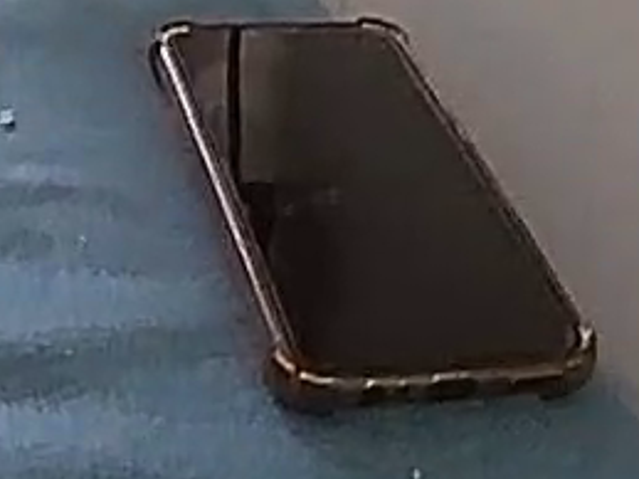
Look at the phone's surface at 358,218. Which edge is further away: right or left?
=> The right edge.
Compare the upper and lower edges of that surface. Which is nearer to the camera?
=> The lower edge.
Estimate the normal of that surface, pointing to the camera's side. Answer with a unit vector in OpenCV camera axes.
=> (0.13, -0.81, -0.57)
